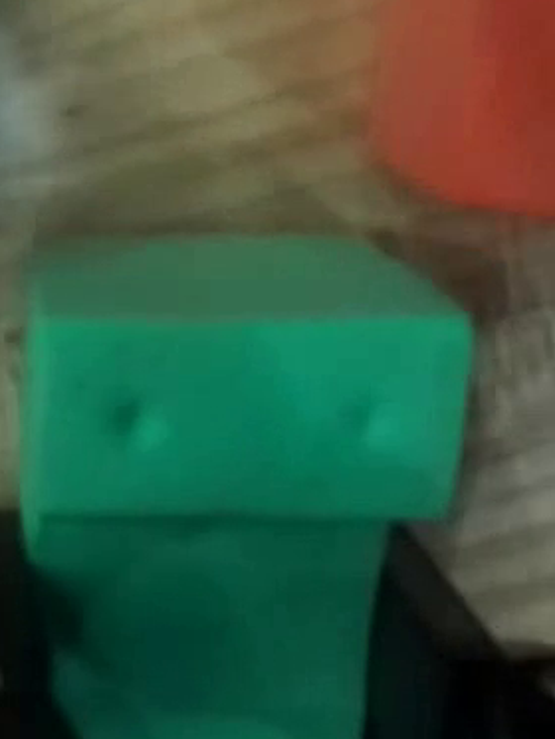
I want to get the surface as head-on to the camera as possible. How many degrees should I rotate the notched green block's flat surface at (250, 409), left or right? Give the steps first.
Normal (right, down, forward): [0.11, 0.35, -0.93]
Result: Turn it left by 6 deg.
